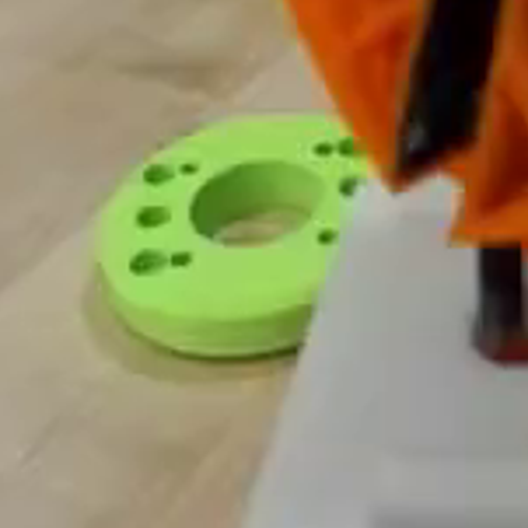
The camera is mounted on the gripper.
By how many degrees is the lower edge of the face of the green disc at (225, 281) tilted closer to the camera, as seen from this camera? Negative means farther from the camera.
45
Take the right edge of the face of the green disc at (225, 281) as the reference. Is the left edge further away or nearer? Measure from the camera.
Further away.
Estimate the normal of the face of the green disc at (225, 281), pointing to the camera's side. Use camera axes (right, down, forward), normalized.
(-0.16, -0.70, -0.69)
